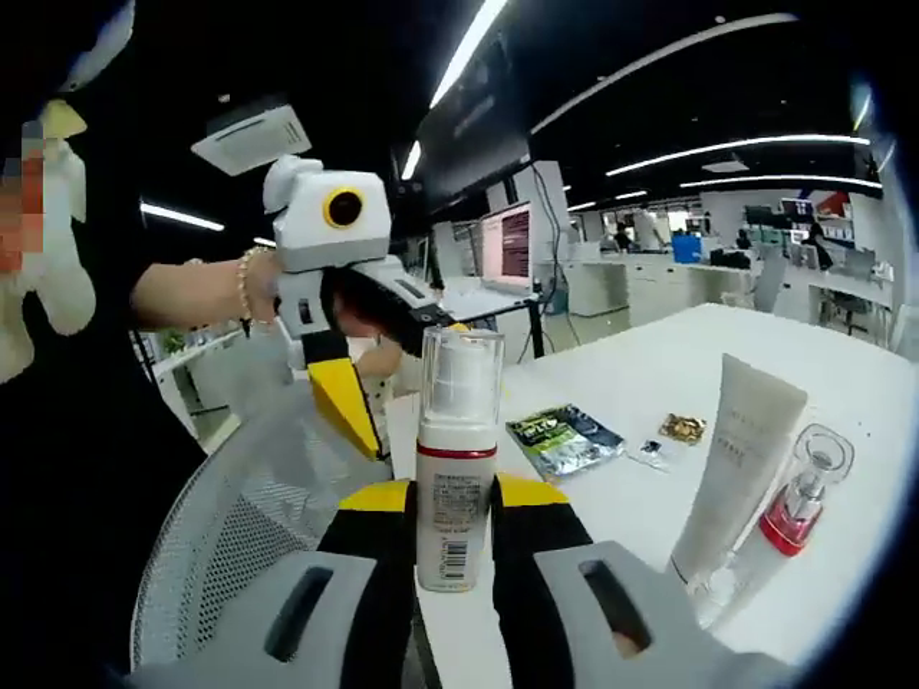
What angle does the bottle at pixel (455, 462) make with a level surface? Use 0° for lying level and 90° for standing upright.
71 degrees
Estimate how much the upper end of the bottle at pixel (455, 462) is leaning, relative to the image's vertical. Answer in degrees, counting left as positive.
-4
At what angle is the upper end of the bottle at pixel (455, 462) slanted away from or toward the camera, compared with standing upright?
away from the camera by 10 degrees
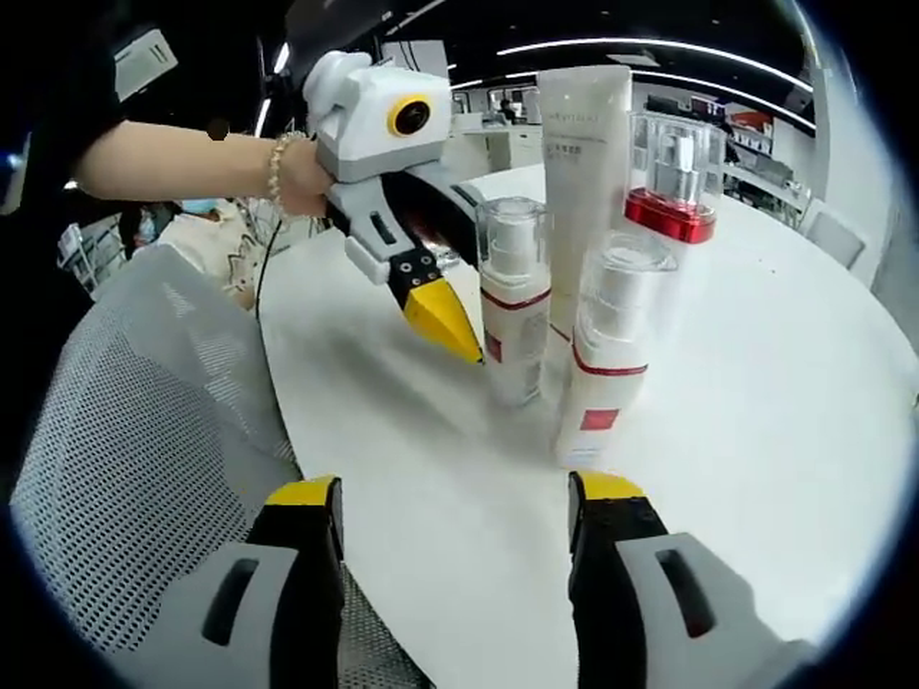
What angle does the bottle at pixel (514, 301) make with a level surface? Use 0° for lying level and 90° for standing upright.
86 degrees
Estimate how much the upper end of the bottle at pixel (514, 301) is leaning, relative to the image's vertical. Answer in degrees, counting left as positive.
0
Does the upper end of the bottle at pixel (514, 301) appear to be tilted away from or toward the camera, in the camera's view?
toward the camera
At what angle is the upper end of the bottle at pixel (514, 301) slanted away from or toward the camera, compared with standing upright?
away from the camera by 4 degrees
